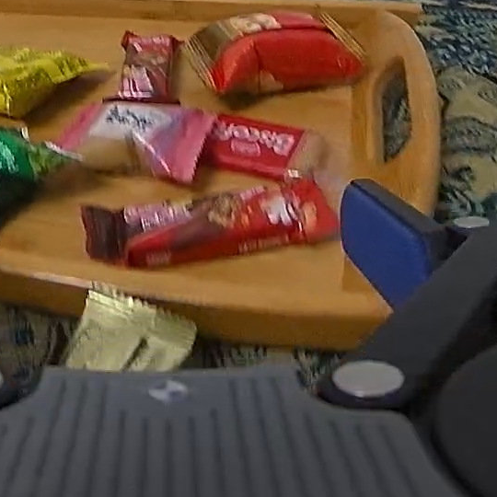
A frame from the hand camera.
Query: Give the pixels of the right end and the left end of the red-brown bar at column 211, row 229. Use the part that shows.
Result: column 336, row 205 and column 85, row 248
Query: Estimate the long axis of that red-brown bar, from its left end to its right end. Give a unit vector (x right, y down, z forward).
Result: x=0.96, y=-0.18, z=0.20
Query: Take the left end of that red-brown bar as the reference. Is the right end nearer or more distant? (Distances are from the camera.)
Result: more distant
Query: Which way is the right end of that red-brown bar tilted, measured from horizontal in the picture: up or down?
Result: up
